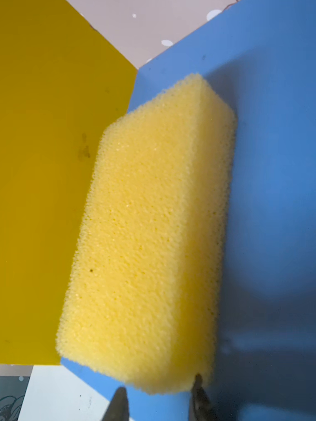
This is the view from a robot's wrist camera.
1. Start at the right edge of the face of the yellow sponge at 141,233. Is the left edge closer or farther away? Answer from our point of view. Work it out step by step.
Normal (right, down, forward): [-0.63, -0.35, -0.70]
Result: farther away
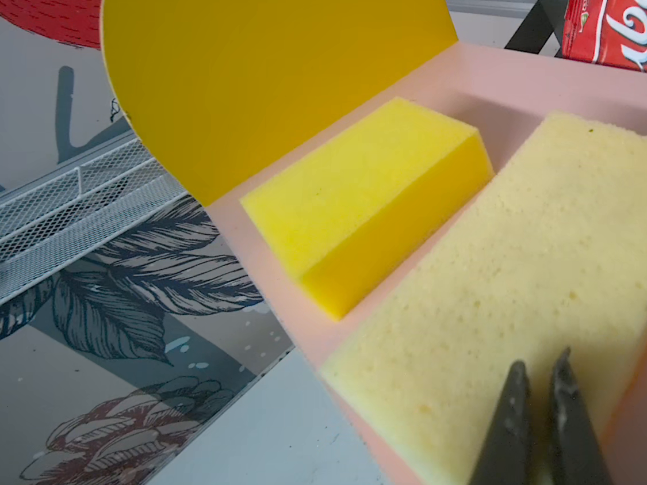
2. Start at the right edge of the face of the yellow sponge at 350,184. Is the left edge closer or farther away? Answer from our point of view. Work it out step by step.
Normal (right, down, forward): [-0.52, -0.64, -0.57]
Result: farther away
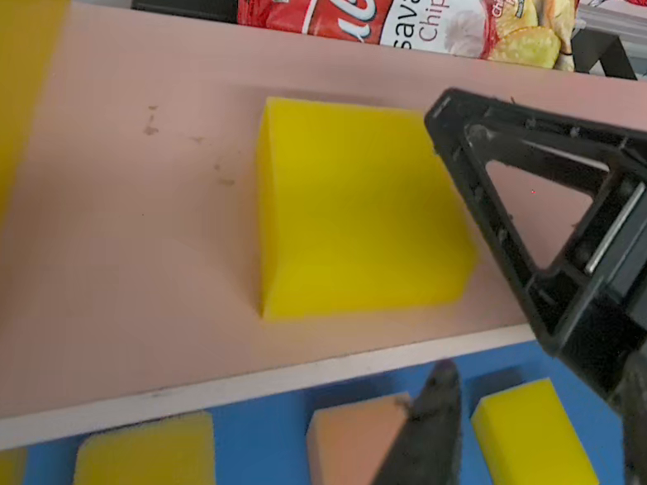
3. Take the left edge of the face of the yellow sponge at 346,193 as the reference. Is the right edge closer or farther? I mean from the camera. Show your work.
Normal (right, down, forward): [0.20, -0.66, -0.72]
Result: farther
